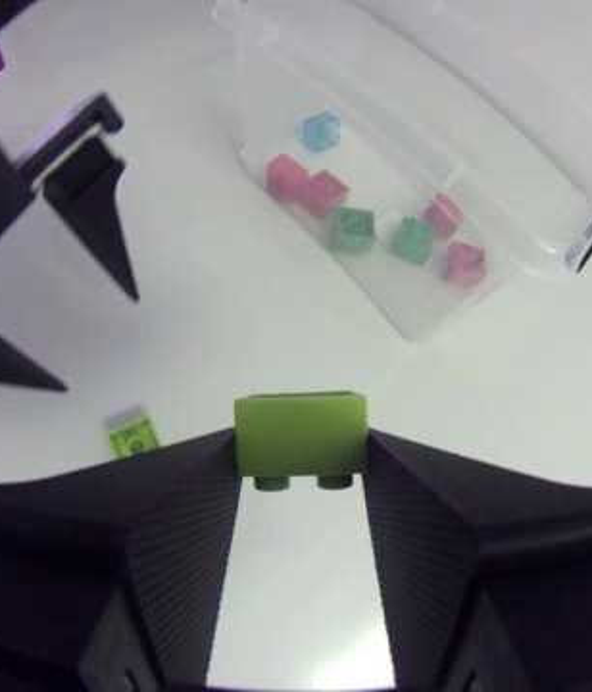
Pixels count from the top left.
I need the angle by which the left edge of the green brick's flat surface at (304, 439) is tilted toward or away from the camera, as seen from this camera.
0°.
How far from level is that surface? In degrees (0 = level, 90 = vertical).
25°.
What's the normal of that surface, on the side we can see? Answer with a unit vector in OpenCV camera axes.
x=-0.02, y=0.01, z=-1.00
